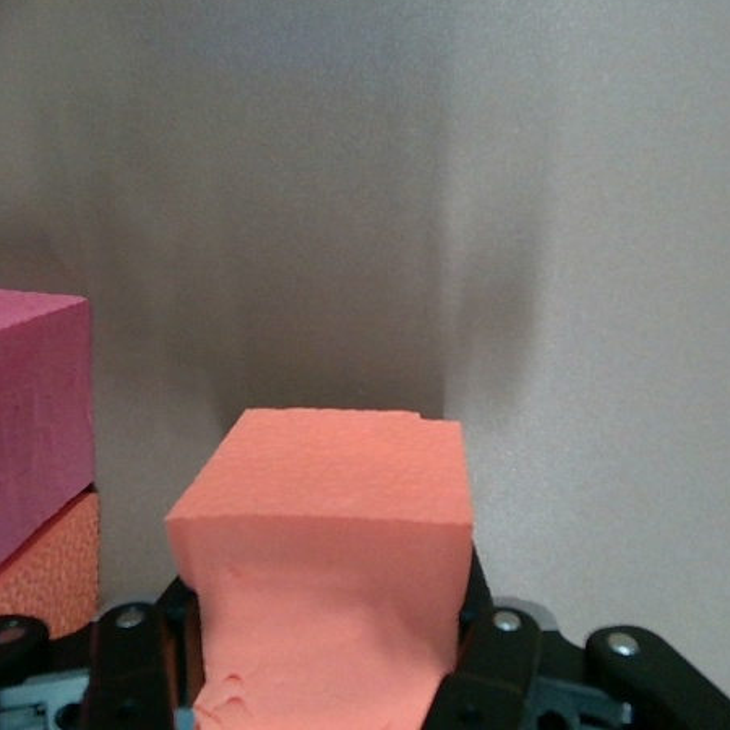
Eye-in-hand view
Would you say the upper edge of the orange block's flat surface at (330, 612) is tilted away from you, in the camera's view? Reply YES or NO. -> NO
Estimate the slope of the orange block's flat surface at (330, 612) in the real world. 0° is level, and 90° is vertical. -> 2°
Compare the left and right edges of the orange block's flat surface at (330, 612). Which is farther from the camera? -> the left edge
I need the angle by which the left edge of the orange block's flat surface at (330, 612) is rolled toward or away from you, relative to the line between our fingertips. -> 4° away from me
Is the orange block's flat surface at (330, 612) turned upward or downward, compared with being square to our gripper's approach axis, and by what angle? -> 8° downward
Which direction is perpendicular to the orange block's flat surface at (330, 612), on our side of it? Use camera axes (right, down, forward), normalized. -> x=-0.09, y=0.25, z=-0.96
